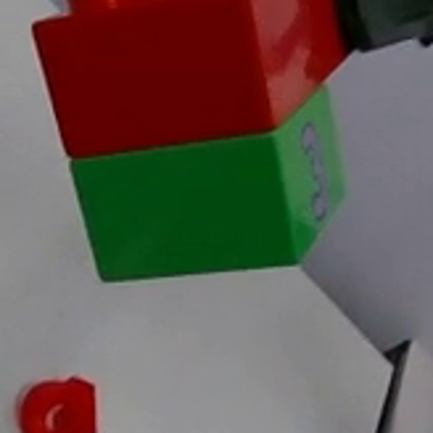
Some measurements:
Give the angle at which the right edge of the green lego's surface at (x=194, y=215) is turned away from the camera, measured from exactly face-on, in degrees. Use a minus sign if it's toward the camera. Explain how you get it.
Normal (right, down, forward): (-0.26, 0.27, -0.93)
Result: -17
